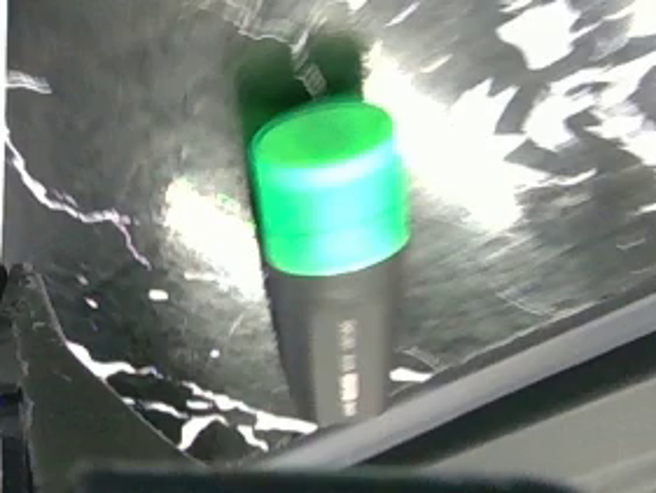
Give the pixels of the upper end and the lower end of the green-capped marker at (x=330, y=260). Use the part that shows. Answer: (x=319, y=101) and (x=340, y=425)
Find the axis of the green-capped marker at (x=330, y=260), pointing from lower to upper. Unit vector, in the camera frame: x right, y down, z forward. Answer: (-0.03, -0.59, -0.81)
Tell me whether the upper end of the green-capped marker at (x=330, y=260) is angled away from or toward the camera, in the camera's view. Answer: Toward the camera
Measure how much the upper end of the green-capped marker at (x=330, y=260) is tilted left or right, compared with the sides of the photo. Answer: Left by 4 deg
